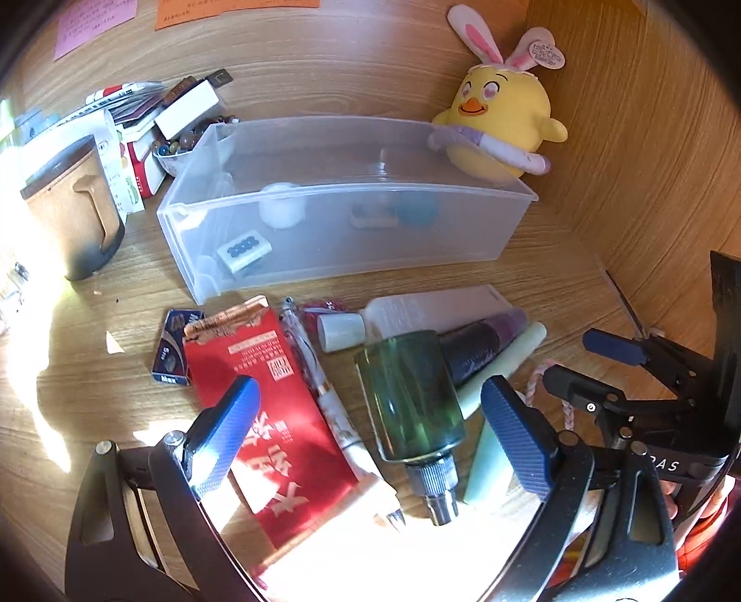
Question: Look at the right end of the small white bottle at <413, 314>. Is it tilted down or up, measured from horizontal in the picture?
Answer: Up.

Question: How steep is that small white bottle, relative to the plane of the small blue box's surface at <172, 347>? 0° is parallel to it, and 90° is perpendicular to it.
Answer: 6 degrees.

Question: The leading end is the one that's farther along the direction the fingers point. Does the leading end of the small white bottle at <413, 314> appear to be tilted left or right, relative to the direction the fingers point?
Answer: Right.

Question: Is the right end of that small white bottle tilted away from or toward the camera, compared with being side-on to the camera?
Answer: Away.

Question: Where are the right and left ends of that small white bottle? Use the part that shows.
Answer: <508, 295> and <318, 332>

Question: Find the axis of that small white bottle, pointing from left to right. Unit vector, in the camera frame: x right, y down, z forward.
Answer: [0.91, -0.14, 0.39]

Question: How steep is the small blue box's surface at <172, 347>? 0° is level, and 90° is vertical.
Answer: 1 degree.

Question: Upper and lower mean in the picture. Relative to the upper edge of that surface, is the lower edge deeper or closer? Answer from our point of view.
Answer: Closer.

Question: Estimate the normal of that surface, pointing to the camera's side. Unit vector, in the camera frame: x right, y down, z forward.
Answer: [0.13, -0.62, -0.78]

